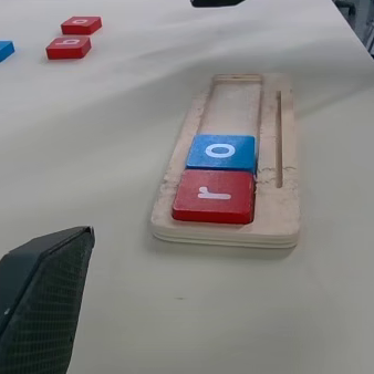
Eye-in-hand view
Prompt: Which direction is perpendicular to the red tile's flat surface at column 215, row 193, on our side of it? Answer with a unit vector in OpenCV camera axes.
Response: (-0.07, -0.82, -0.57)

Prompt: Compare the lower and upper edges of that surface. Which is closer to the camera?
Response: the lower edge

